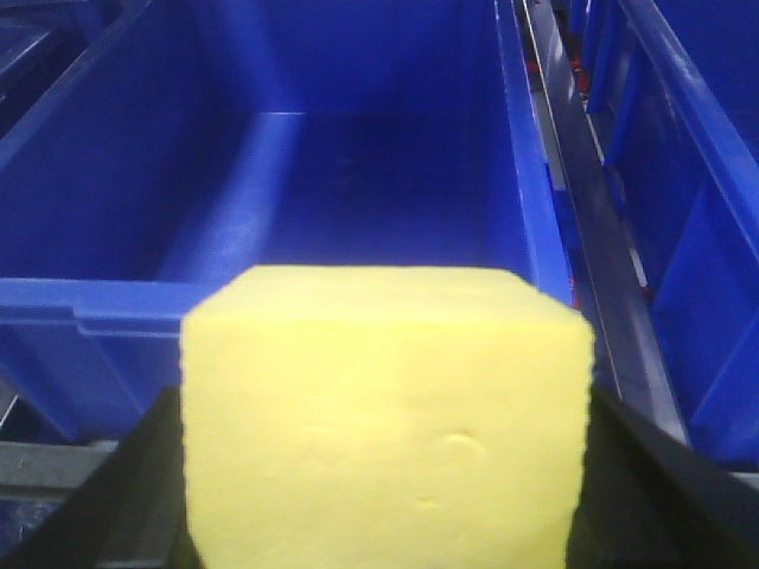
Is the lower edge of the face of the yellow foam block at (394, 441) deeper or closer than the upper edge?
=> Deeper.
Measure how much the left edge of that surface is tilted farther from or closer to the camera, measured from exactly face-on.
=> 2 degrees closer.
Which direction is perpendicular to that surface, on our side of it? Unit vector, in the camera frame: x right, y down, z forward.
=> [0.01, 0.24, -0.97]
